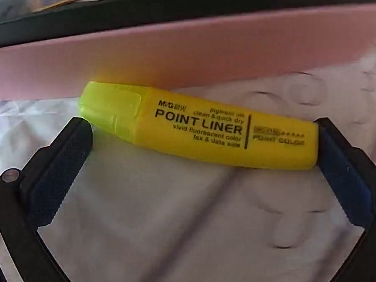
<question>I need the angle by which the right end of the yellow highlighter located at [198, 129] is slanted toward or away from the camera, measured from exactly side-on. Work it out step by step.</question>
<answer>Ends: right [320, 149]; left [79, 97]
Axis, left to right (right, down, forward): (0.97, 0.23, -0.08)
Result: toward by 4°</answer>
